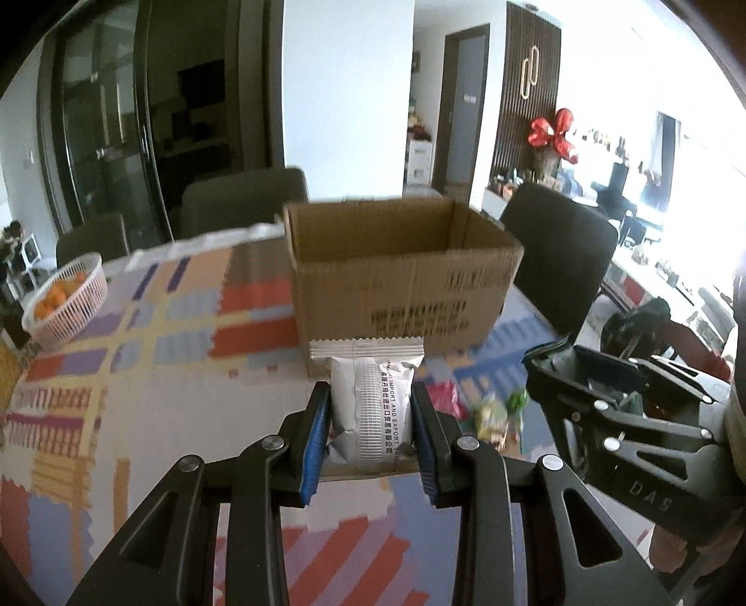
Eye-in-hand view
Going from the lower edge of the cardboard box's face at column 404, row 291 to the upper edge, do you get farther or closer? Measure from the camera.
closer
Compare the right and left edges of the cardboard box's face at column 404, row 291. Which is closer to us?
left
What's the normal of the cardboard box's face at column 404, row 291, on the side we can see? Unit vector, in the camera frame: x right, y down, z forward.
[0.26, 0.65, -0.72]
